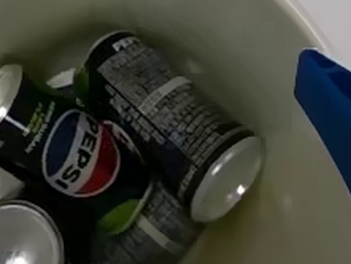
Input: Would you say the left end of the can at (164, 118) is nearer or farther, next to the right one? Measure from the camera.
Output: Farther.
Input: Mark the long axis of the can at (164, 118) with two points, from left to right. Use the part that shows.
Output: (92, 48) and (244, 195)
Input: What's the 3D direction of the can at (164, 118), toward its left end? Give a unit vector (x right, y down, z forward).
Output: x=-0.67, y=-0.62, z=0.42
